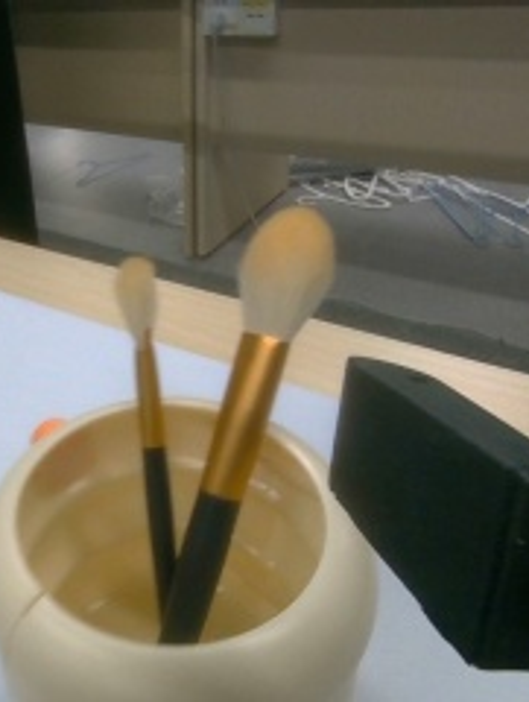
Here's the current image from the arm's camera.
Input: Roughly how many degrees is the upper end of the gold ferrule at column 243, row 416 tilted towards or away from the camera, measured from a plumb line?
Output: 34 degrees away
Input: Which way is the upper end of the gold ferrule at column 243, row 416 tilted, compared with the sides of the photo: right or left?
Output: right
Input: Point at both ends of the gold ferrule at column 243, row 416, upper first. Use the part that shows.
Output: column 267, row 336 and column 219, row 497
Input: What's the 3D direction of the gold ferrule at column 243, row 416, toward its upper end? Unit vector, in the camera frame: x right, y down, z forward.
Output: [0.27, -0.96, -0.02]
